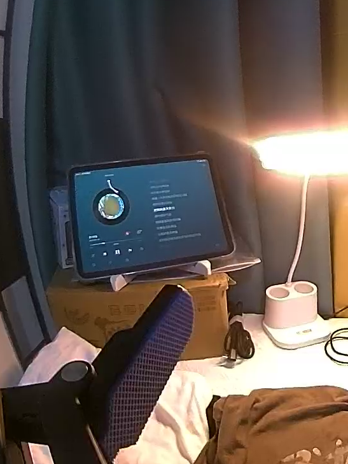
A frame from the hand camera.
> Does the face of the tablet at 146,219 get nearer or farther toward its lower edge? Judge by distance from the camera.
nearer
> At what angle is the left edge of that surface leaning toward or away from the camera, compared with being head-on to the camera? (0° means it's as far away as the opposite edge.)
toward the camera by 2°
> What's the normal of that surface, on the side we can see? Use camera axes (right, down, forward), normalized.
(0.09, -0.31, -0.95)
